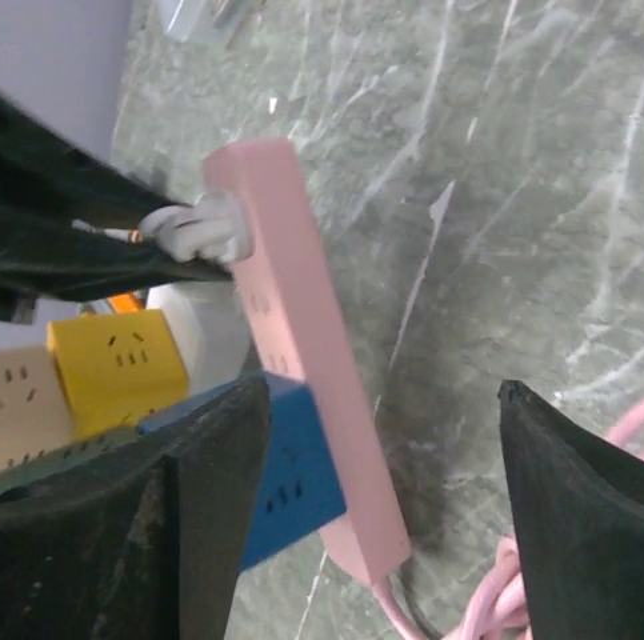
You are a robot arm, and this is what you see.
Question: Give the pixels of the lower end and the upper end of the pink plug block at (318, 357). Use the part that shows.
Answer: (394, 576) and (244, 141)

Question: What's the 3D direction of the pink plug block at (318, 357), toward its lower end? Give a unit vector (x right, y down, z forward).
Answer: x=0.31, y=0.93, z=0.18

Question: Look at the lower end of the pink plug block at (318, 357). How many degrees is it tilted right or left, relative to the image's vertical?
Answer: 19° right

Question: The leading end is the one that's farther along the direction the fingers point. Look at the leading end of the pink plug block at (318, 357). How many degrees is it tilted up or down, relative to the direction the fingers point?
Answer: 53° up

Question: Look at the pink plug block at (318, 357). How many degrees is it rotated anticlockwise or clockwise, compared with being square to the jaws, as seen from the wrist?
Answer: 20° anticlockwise

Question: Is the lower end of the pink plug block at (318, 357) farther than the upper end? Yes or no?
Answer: Yes

